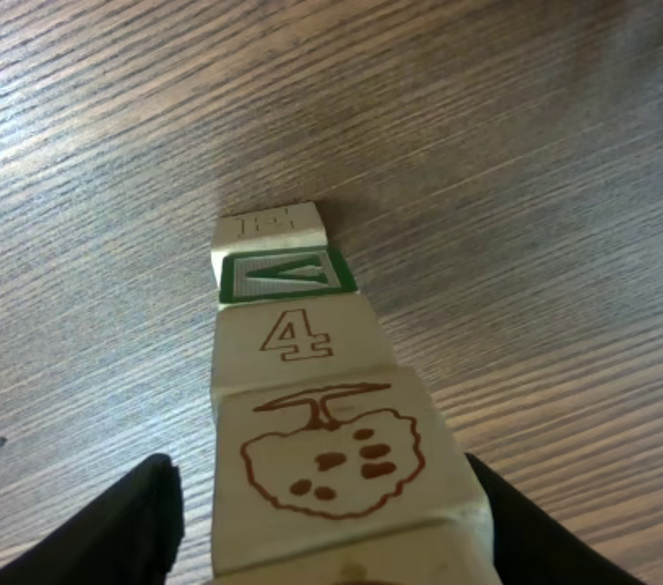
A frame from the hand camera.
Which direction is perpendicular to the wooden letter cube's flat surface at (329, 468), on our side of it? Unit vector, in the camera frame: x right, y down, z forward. [-0.06, -0.87, -0.50]
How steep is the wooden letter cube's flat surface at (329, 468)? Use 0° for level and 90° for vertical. 86°
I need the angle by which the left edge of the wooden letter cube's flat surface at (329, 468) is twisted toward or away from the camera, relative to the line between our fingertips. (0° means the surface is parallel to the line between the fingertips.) away from the camera by 5°
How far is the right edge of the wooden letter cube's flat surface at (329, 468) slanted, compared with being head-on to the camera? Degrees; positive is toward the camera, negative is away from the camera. 5
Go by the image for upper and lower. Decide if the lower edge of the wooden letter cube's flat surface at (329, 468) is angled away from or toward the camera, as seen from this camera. toward the camera
